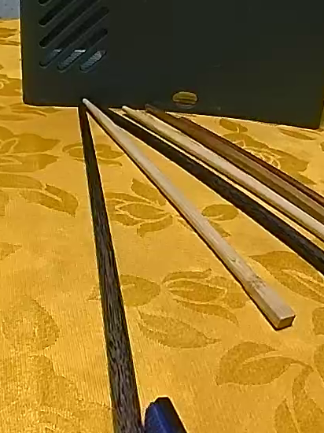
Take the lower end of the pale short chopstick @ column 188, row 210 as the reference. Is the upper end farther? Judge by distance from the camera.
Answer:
yes
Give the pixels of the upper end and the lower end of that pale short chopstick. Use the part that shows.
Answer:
column 82, row 101 and column 286, row 327
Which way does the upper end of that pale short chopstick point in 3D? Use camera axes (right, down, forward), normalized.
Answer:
x=-0.46, y=-0.55, z=0.70
